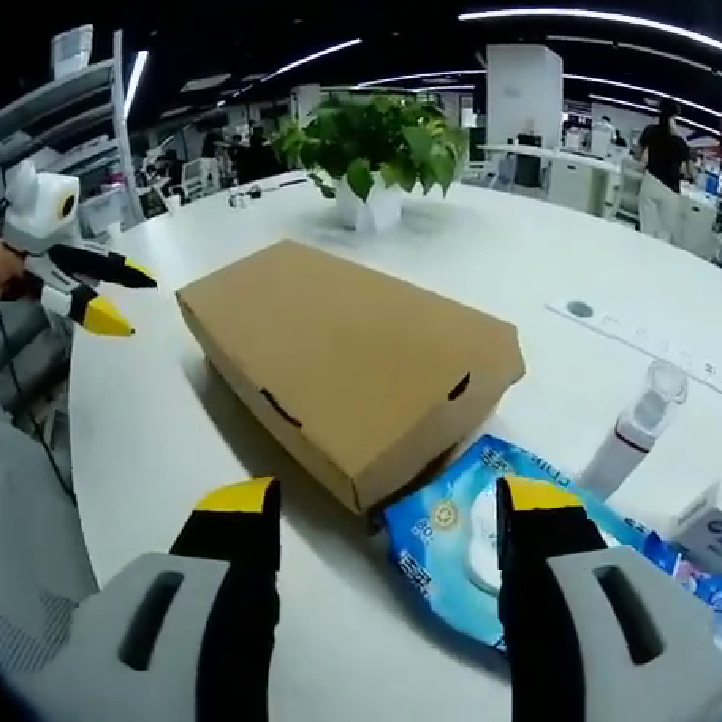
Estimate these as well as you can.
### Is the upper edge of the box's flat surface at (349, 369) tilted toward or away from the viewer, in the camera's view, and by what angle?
Away by 48°

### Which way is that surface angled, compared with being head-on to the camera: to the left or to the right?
Left

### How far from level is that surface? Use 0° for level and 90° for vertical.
1°

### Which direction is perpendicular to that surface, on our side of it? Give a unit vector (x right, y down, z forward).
(-0.12, -0.75, -0.65)

